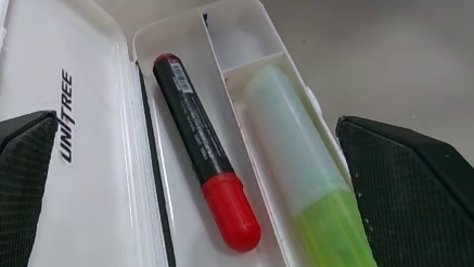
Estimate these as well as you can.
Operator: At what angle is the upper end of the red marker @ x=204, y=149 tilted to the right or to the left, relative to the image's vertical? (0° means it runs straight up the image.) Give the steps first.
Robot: Ends: upper x=164, y=53; lower x=247, y=251
Result: left by 23°
